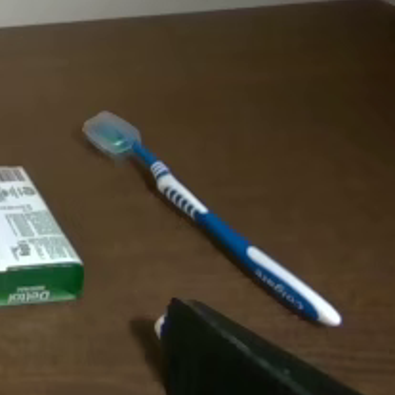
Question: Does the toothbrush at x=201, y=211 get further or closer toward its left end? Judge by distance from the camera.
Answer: Further.

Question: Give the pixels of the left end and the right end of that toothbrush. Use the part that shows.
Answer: x=95, y=114 and x=331, y=330

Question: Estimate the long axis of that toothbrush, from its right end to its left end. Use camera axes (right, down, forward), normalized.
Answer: [-0.57, -0.57, 0.59]

